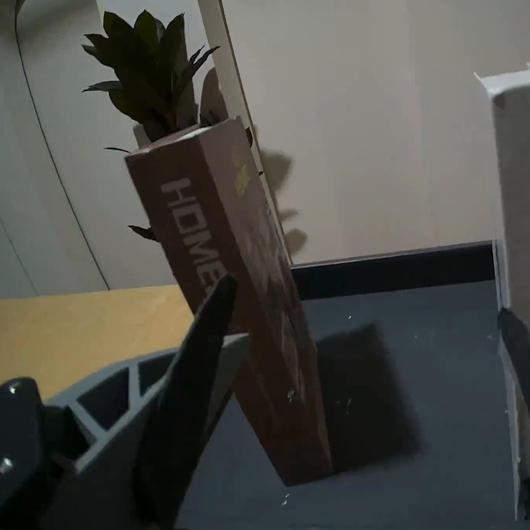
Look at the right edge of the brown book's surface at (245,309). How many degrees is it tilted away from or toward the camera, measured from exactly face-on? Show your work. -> Normal (right, down, forward): [-0.01, 0.42, -0.91]
Result: 3° toward
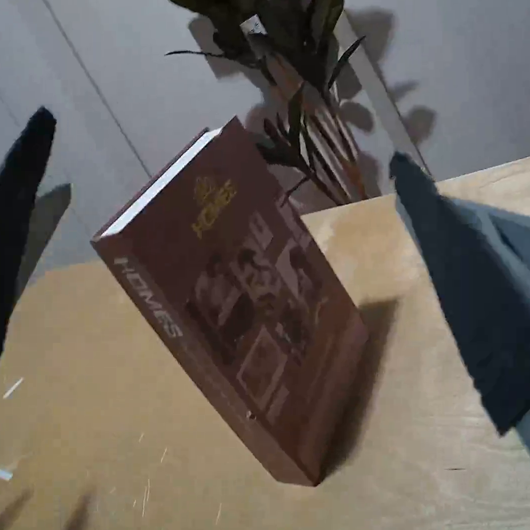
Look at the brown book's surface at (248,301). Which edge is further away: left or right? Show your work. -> Normal (right, down, forward): [0.76, -0.13, -0.63]
Result: Right
